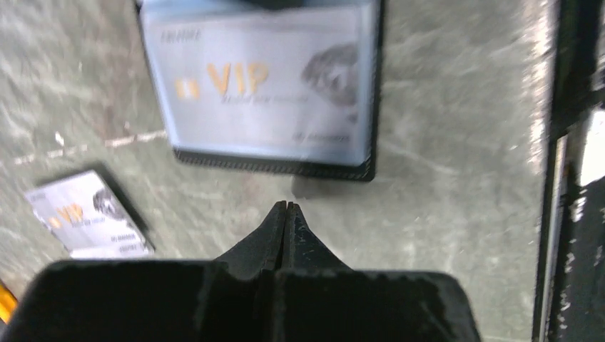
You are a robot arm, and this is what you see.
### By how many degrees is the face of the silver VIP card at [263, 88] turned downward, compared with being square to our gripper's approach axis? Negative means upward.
-19

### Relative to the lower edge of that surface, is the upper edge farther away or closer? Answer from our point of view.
closer

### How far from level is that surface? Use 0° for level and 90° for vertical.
4°

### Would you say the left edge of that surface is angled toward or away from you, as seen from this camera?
away from me

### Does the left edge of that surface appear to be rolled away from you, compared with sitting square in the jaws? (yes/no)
yes

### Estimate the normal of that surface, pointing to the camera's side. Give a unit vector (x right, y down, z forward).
[-0.24, 0.51, -0.83]

